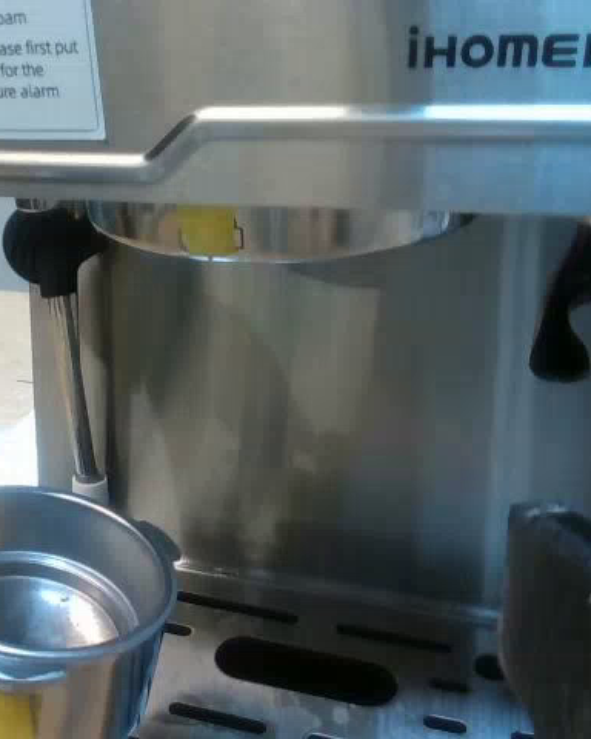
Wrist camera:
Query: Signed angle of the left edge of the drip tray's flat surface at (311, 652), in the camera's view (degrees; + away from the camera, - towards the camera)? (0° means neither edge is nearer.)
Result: -2
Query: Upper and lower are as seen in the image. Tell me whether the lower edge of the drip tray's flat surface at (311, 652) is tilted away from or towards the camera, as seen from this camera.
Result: towards the camera
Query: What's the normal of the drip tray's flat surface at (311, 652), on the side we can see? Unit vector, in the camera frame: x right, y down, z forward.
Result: [0.00, -0.89, -0.45]
